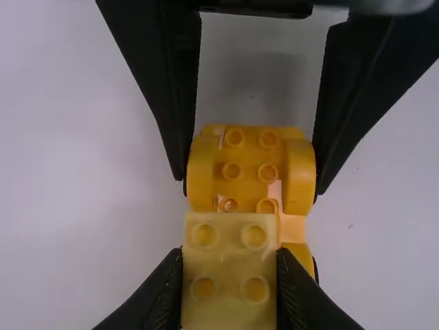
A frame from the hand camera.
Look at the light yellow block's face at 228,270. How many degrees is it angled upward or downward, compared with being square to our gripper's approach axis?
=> Up by 44 degrees
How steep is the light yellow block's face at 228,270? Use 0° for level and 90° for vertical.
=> 8 degrees
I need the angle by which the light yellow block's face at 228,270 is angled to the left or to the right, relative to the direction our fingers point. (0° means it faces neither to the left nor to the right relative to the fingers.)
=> Right by 1 degree
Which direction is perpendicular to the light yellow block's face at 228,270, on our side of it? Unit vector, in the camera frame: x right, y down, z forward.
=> x=-0.01, y=-0.32, z=-0.95
